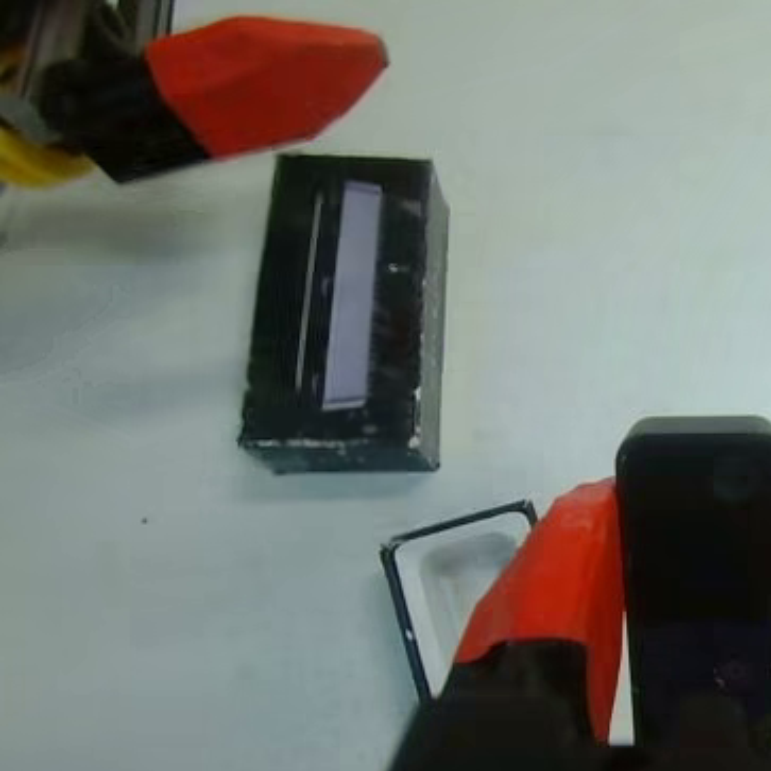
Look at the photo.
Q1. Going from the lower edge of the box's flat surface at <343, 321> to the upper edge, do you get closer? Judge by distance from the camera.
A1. no

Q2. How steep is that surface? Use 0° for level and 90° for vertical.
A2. 1°

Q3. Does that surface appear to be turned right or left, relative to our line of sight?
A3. left

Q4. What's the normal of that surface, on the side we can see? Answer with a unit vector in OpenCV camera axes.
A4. x=-0.29, y=-0.44, z=-0.85

